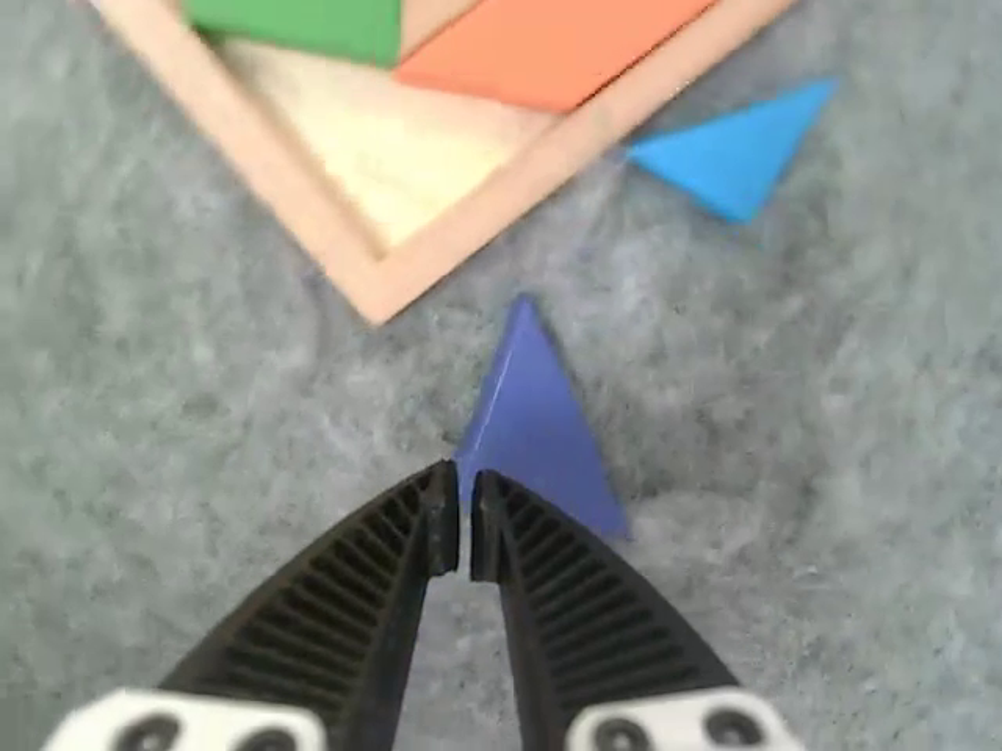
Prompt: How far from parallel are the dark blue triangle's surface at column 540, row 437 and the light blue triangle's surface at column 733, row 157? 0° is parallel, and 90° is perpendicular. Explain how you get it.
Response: Normal (right, down, forward): (0.26, 0.29, -0.92)
Other normal: (0.23, 0.27, -0.94)
Result: 2 degrees

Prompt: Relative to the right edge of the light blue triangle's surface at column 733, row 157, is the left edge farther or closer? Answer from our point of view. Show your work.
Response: Normal (right, down, forward): (0.23, 0.27, -0.94)
Result: Closer

